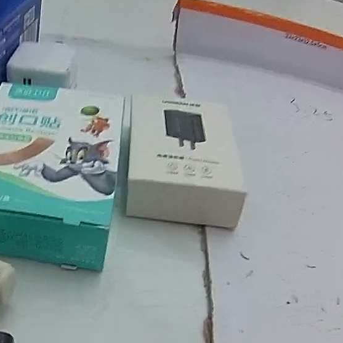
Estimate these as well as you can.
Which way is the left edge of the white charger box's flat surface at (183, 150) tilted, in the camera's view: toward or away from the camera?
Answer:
toward
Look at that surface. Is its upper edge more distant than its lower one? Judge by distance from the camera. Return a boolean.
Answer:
true
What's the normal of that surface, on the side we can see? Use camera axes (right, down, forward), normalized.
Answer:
[0.16, -0.75, -0.65]
